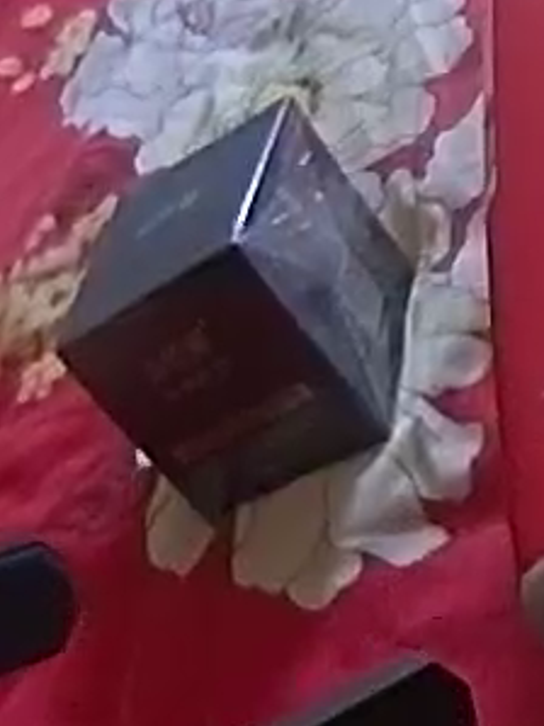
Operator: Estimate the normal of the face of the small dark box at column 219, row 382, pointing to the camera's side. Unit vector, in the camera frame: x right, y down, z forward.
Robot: x=-0.21, y=0.61, z=-0.77
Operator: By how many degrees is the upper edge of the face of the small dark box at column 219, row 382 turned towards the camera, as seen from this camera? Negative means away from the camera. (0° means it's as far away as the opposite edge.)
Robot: 40
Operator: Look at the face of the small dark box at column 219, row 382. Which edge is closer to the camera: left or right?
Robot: Right.
